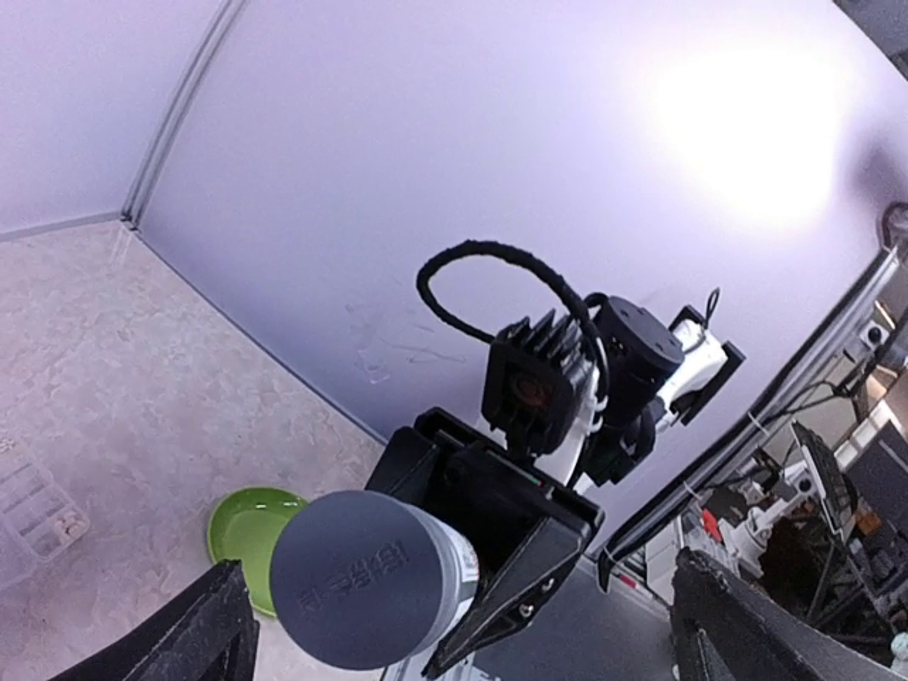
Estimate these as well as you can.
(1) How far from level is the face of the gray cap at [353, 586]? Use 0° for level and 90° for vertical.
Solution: 57 degrees
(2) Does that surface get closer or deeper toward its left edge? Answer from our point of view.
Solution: deeper
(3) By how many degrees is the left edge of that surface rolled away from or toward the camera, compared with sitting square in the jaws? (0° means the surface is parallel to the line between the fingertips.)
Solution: 8 degrees away from the camera
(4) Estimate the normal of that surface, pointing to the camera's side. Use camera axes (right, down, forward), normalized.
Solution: (-0.15, -0.42, -0.90)
